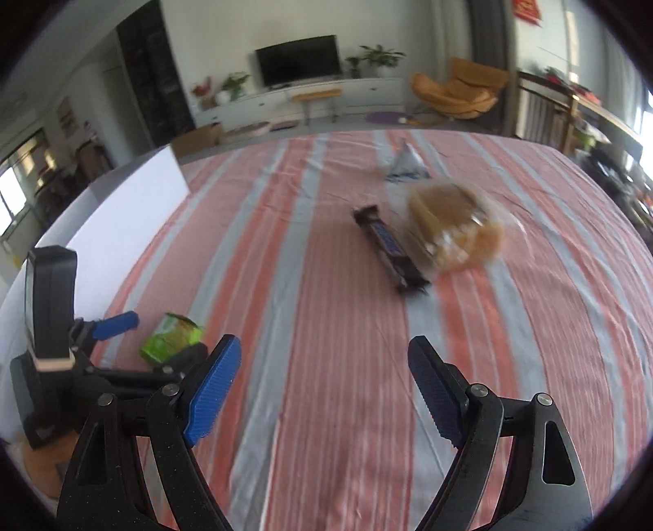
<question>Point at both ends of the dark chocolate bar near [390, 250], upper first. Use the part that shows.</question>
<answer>[361, 206] and [418, 294]</answer>
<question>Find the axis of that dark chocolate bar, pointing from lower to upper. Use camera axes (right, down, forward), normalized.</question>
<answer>(-0.28, -0.71, 0.64)</answer>
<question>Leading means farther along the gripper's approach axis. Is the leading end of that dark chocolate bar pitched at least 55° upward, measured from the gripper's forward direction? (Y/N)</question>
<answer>N</answer>
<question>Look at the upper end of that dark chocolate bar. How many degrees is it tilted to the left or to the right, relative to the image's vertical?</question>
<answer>33° to the left.</answer>
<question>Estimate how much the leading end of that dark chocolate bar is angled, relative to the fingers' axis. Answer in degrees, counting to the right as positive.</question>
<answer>-19</answer>
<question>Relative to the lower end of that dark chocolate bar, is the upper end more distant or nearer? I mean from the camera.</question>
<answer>More distant.</answer>
